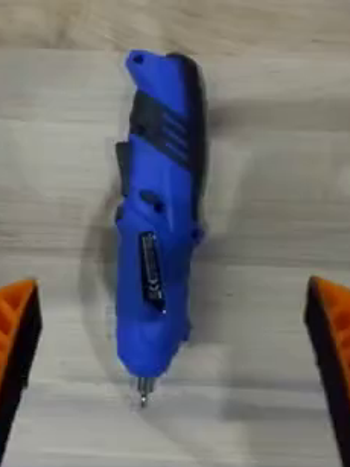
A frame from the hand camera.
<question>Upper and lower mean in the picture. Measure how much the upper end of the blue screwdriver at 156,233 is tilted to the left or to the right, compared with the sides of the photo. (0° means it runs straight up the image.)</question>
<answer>right by 6 degrees</answer>
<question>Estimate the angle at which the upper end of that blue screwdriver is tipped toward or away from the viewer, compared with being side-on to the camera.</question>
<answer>toward by 3 degrees</answer>
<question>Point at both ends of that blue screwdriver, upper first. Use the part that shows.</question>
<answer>175,53 and 138,406</answer>
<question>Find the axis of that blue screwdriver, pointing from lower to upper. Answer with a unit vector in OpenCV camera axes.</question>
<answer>(0.11, -0.99, -0.04)</answer>
